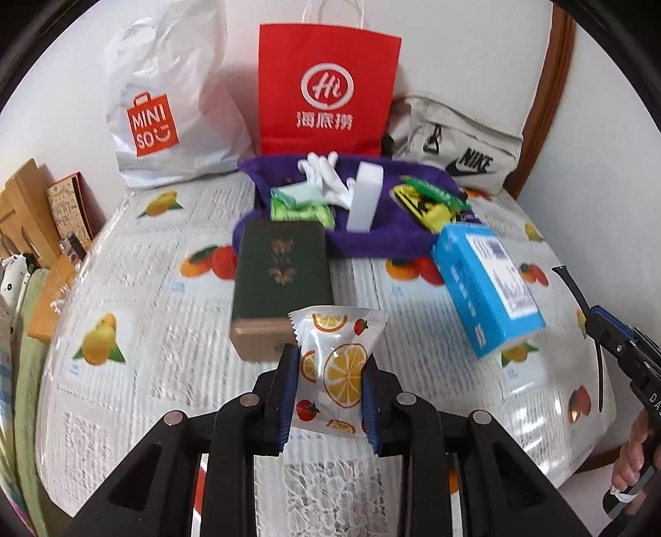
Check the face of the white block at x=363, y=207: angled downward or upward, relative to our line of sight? Down
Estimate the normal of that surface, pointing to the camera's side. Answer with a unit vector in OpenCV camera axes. (-0.19, 0.72, -0.67)
